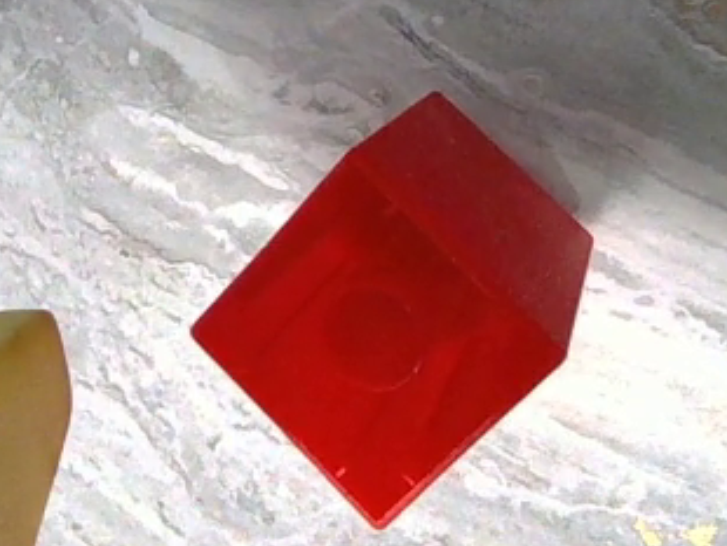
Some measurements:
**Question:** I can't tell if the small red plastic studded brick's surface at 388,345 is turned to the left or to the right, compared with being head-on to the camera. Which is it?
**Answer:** left

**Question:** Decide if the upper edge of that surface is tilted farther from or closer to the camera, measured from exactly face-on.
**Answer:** closer

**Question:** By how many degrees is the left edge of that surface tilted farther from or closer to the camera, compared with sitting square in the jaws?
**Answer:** farther by 16 deg

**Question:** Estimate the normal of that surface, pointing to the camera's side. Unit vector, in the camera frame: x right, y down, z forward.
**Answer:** [-0.31, 0.27, -0.91]

